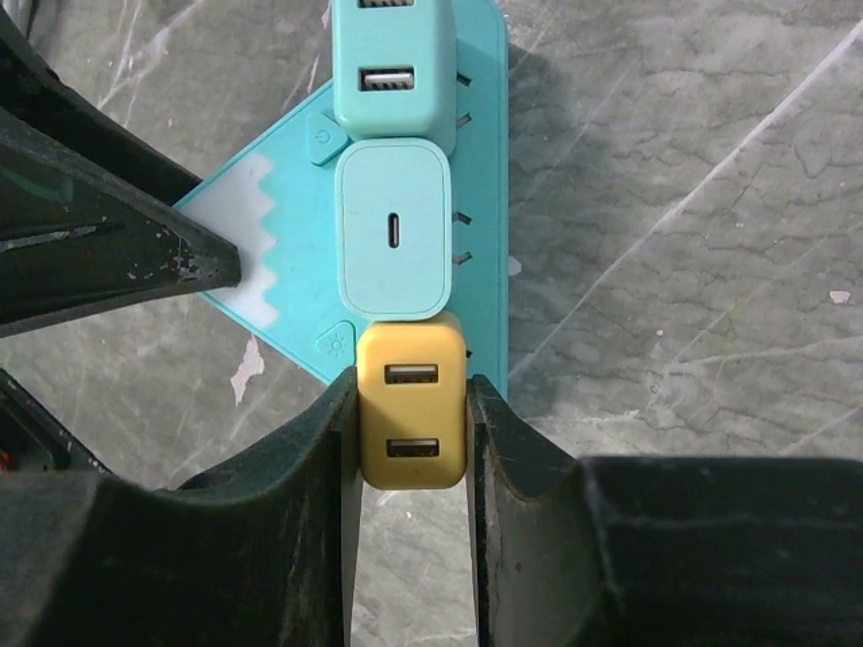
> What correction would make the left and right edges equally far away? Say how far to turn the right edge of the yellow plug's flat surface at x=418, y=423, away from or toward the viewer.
turn it 2 deg away from the viewer
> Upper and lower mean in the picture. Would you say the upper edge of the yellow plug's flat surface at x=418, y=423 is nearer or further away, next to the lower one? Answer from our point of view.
nearer
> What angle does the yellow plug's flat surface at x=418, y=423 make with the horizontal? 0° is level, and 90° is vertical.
30 deg
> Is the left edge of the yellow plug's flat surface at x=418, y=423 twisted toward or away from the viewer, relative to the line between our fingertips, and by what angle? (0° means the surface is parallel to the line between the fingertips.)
0 deg
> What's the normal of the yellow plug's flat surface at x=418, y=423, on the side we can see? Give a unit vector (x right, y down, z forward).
[-0.02, 0.18, -0.98]
